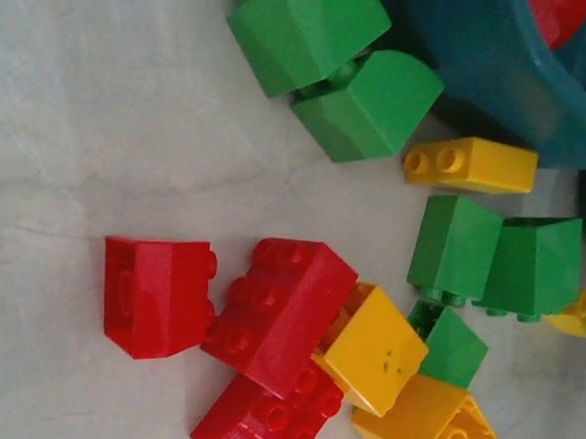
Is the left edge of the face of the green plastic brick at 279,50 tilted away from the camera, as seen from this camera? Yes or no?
yes
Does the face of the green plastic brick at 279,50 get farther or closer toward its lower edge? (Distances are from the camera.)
farther
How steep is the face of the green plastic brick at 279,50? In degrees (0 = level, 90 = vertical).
89 degrees
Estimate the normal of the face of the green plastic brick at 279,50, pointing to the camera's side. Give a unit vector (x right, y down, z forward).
(-0.67, 0.58, -0.47)
